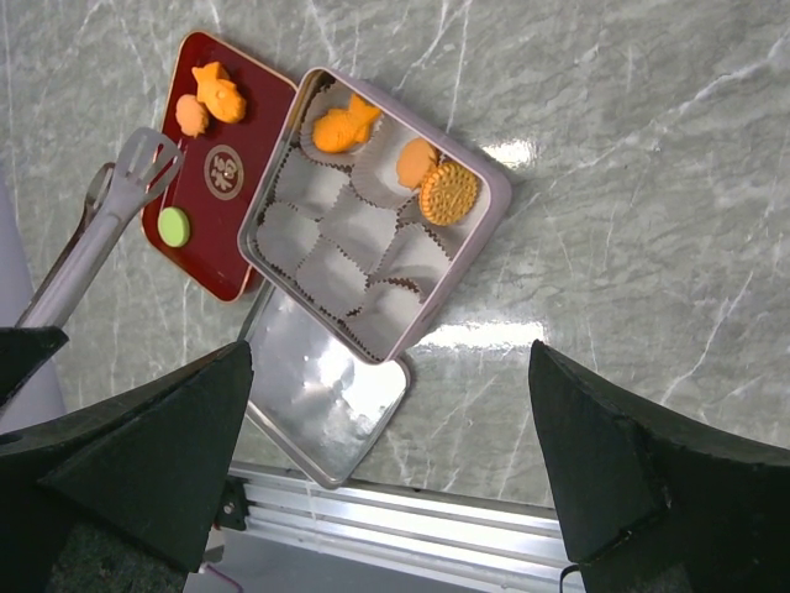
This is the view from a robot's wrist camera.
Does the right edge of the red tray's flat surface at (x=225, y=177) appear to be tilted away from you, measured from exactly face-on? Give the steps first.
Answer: Normal (right, down, forward): (-0.47, 0.21, -0.86)
Result: no
